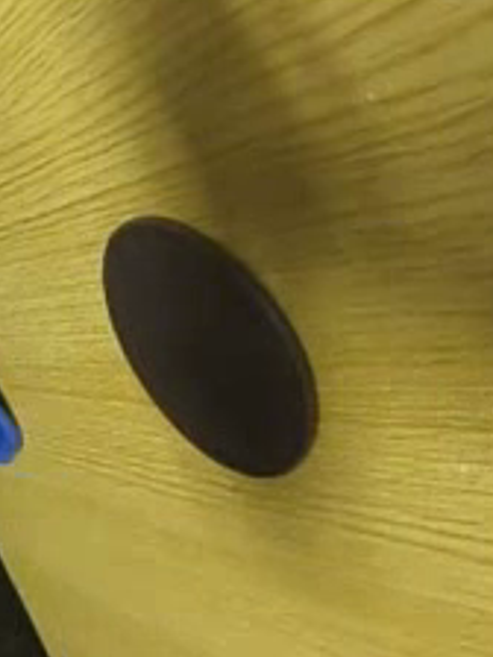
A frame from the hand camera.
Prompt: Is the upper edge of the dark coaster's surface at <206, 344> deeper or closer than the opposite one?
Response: closer

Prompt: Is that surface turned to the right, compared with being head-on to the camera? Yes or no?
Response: no

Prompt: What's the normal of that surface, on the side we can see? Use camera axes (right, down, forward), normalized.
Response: x=-0.68, y=0.51, z=-0.53

